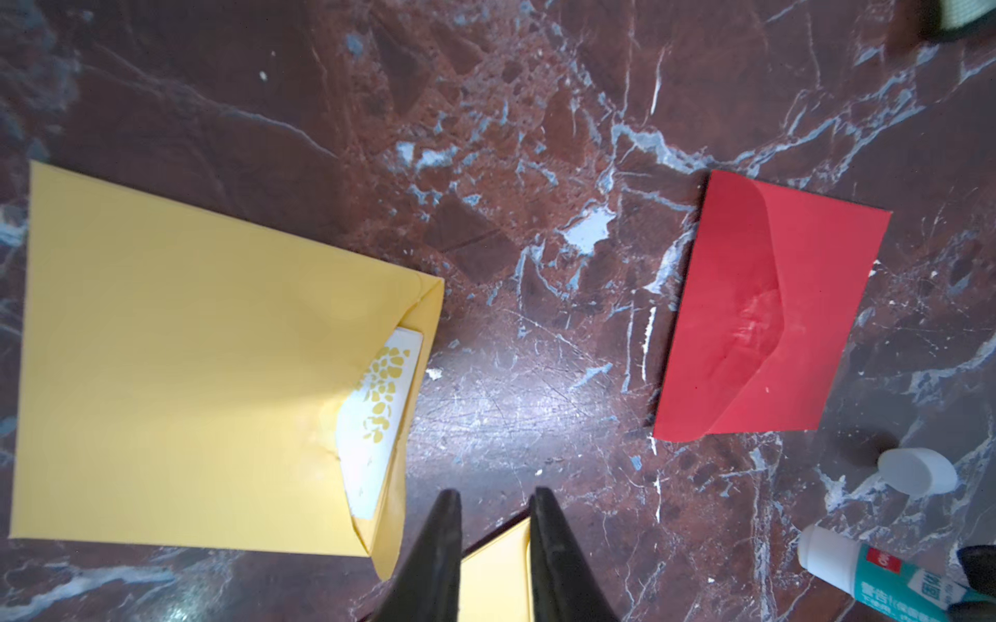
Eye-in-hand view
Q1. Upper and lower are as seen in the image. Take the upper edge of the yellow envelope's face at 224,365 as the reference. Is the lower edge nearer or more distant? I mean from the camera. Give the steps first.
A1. Normal (right, down, forward): (0.19, 0.24, -0.95)
Result: more distant

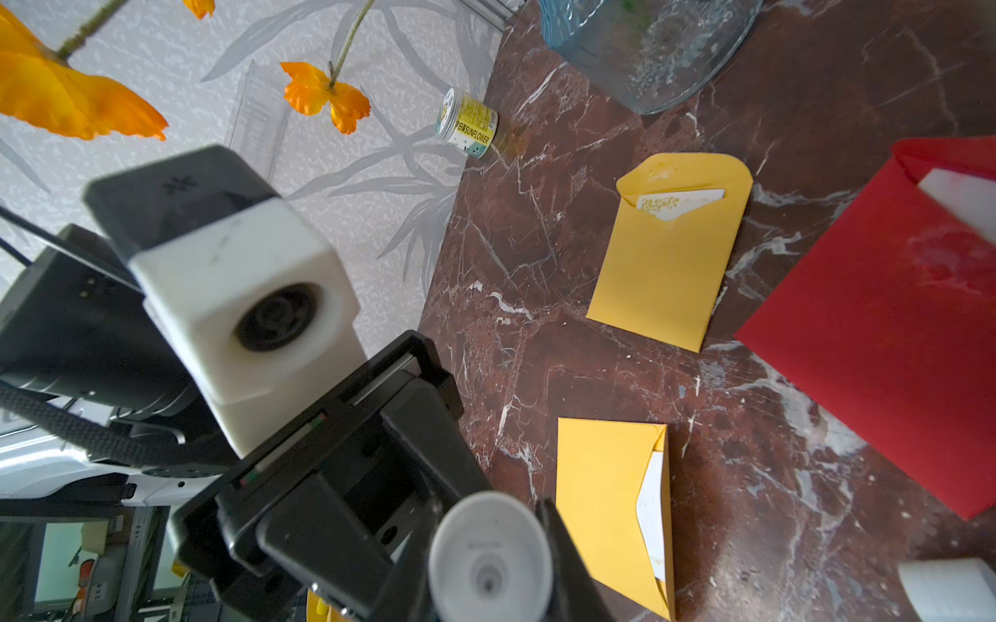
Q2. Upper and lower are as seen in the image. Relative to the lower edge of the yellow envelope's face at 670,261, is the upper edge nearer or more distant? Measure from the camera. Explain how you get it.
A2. Normal (right, down, forward): (-0.84, -0.20, -0.50)
Result: more distant

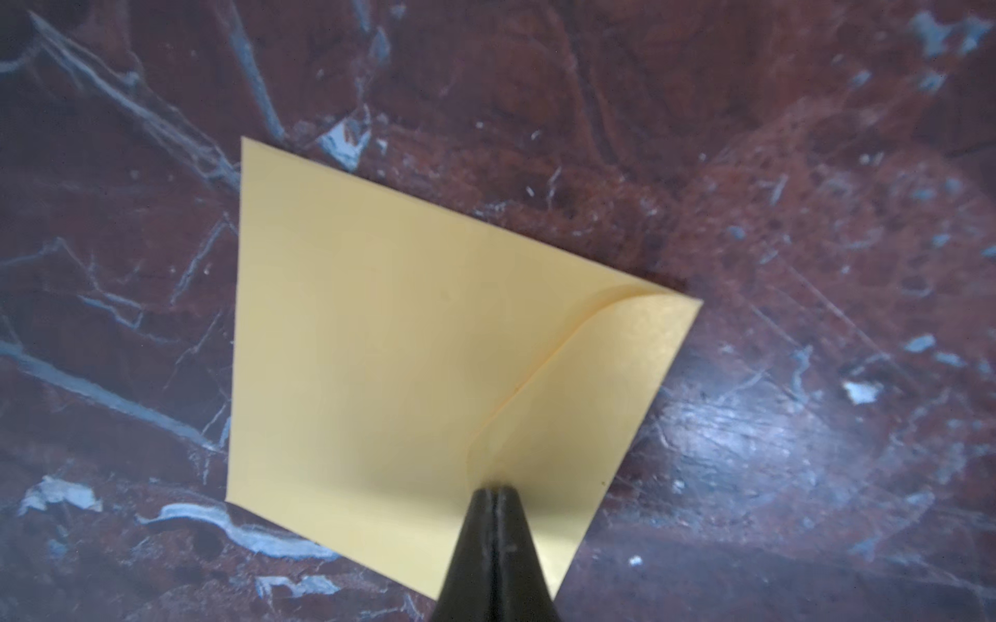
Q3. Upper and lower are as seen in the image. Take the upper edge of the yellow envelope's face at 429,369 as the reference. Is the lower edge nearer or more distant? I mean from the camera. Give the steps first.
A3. Normal (right, down, forward): (-0.21, 0.27, -0.94)
Result: more distant

